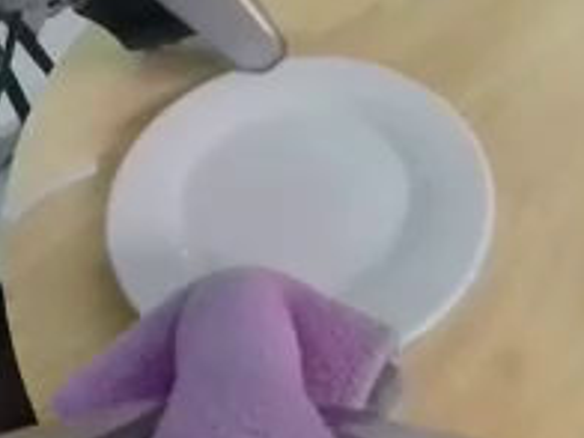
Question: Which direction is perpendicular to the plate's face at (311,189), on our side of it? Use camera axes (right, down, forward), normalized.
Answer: x=-0.12, y=-0.48, z=-0.87

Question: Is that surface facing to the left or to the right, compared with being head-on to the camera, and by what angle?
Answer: Left by 6 deg.

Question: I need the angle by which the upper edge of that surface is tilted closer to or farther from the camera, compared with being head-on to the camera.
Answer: Farther by 32 deg.

